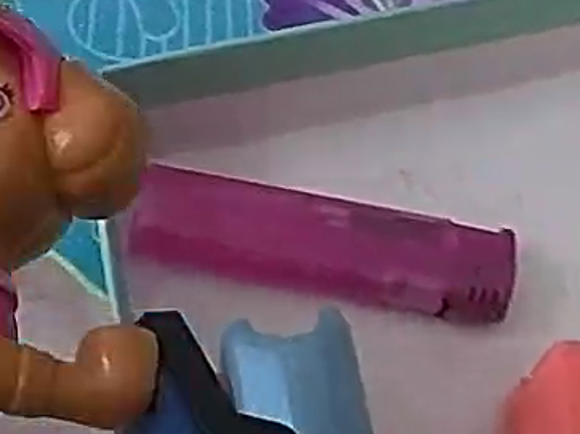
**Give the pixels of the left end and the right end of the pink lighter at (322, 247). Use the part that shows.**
(128, 204) and (514, 288)

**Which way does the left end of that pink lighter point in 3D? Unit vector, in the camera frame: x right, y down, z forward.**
x=-0.98, y=-0.22, z=-0.04

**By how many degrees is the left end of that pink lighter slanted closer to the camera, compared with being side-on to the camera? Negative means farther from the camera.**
5

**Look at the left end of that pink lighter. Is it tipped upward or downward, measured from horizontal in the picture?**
up

